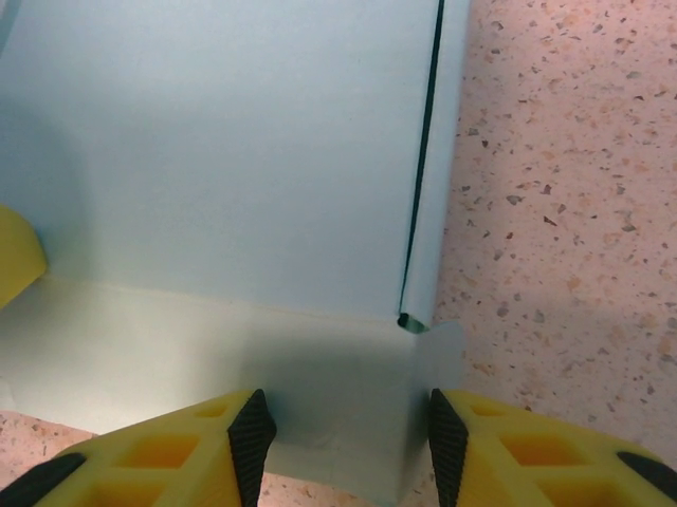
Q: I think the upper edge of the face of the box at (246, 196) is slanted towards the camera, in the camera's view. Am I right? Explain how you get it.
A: Normal (right, down, forward): (-0.22, -0.20, -0.95)
Result: No.
